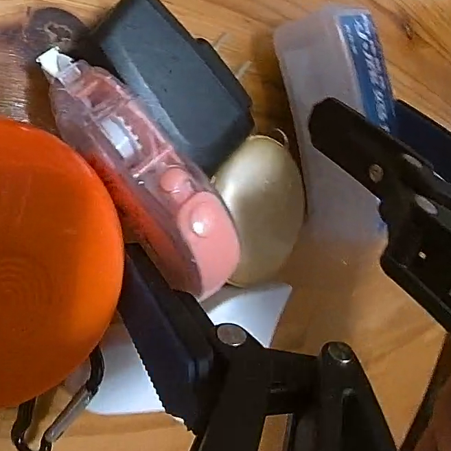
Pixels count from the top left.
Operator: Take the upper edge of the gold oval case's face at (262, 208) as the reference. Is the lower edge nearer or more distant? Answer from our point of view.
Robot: more distant
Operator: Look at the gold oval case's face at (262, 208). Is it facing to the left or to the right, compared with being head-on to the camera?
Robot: right
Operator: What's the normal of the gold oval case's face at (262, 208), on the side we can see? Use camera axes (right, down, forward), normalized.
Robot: x=0.62, y=0.15, z=-0.77
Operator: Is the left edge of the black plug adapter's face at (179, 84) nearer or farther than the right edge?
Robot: nearer
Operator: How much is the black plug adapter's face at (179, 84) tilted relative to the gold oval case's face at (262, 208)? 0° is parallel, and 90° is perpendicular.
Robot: 2 degrees
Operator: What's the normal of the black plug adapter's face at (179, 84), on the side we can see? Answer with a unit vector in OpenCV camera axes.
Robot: x=0.58, y=0.14, z=-0.80
